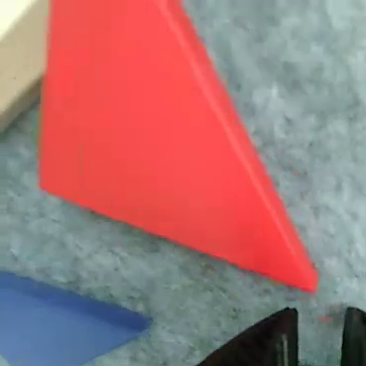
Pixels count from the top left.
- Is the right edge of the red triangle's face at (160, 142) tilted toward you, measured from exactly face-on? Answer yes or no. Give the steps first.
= Normal (right, down, forward): (-0.39, 0.38, -0.84)
Result: Yes.
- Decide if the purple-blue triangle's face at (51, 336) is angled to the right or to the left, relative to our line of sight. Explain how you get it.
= Normal (right, down, forward): (-0.39, 0.31, -0.87)
Result: To the left.
